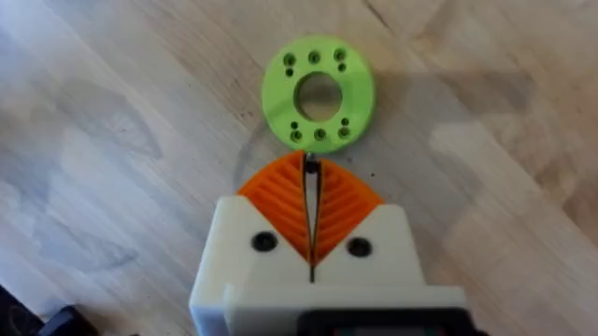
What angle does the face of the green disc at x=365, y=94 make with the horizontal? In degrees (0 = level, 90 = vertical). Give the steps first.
Normal (right, down, forward): [-0.13, 0.22, -0.97]
Up: [-0.12, 0.20, -0.97]
Result: 1 degree
